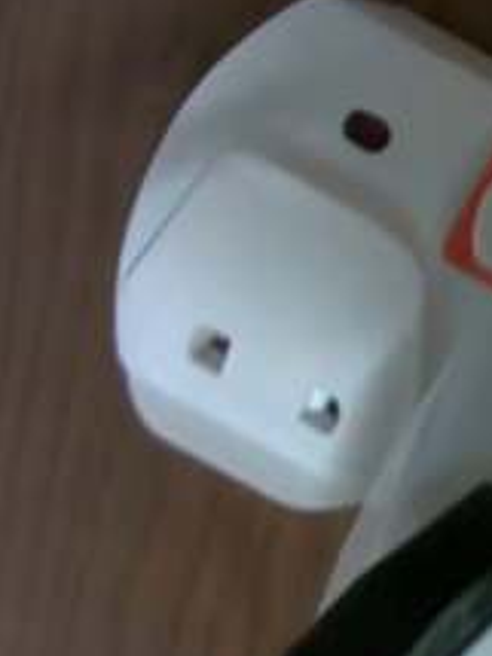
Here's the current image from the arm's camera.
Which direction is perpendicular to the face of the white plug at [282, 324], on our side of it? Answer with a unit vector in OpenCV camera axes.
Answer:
(-0.60, 0.20, -0.77)
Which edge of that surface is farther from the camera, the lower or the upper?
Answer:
lower
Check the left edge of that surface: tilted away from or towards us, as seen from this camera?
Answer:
away
